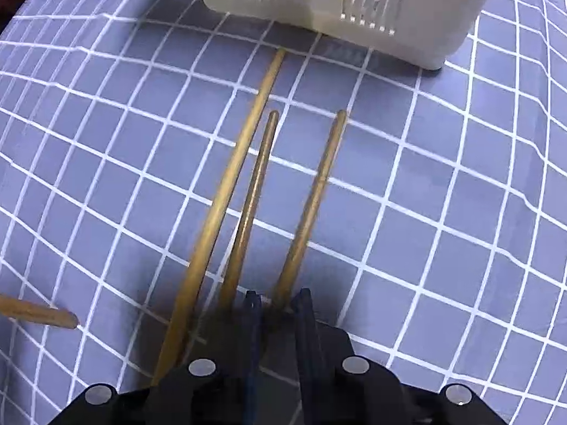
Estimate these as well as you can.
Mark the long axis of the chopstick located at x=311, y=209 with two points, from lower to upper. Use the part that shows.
x=276, y=307 and x=343, y=109

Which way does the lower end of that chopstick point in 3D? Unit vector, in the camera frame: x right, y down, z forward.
[-0.33, 0.94, -0.13]

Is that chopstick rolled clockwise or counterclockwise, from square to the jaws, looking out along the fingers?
clockwise

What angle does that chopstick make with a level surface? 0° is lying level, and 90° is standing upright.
0°

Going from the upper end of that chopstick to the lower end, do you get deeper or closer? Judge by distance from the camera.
closer

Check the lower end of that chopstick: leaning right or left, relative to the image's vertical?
left

